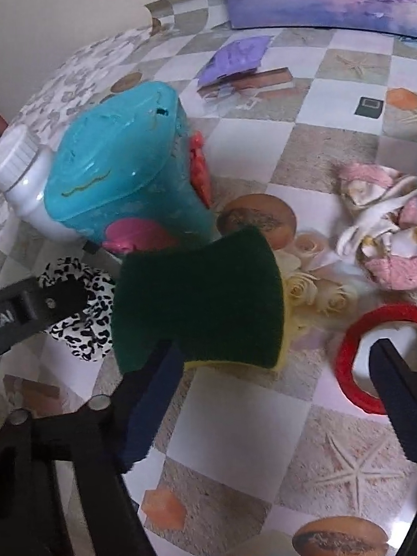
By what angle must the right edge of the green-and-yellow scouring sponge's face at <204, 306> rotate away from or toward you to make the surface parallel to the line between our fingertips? Turn it away from me by 11°.
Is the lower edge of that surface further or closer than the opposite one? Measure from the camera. Closer.
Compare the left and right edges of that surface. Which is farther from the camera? The left edge.
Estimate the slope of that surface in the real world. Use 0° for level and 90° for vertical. 1°.
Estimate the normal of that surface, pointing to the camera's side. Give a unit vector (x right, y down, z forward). (-0.38, -0.34, -0.86)
